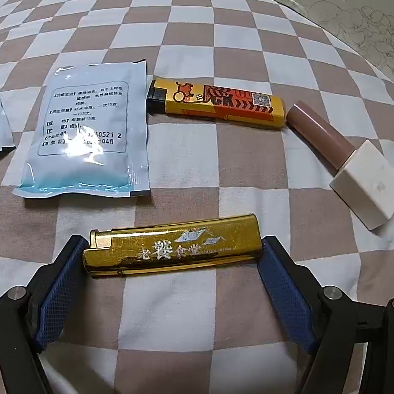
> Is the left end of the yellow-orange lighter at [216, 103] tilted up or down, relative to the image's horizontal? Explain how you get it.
Ends: left [147, 93]; right [285, 115]
Result: Up
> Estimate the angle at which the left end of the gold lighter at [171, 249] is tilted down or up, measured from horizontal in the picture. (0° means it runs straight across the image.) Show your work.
Ends: left [82, 257]; right [260, 234]
Result: Down by 7°
